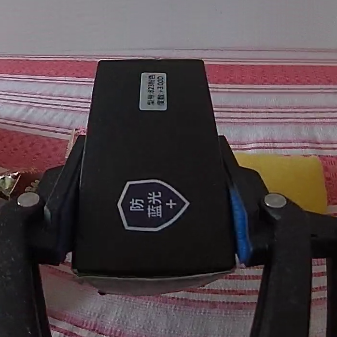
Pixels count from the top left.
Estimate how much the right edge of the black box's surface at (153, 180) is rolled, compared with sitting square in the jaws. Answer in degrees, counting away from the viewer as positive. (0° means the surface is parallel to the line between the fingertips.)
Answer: -2
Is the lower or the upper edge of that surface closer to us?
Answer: The lower edge.
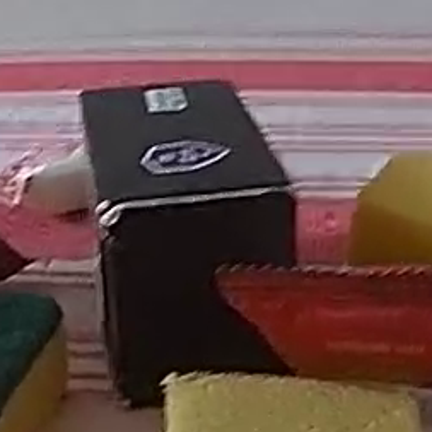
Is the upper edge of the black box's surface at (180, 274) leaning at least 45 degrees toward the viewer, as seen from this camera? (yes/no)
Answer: No.
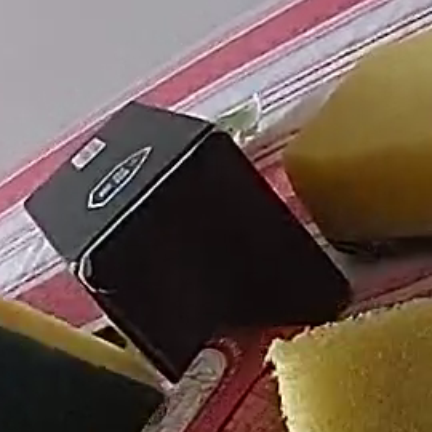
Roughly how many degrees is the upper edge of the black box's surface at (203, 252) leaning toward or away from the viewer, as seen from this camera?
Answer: Toward the viewer by 11 degrees.
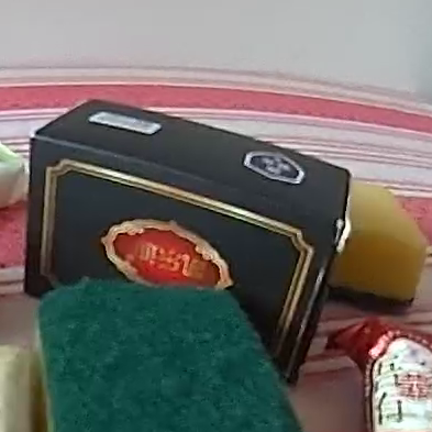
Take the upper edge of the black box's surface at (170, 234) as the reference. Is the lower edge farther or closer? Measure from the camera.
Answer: Farther.
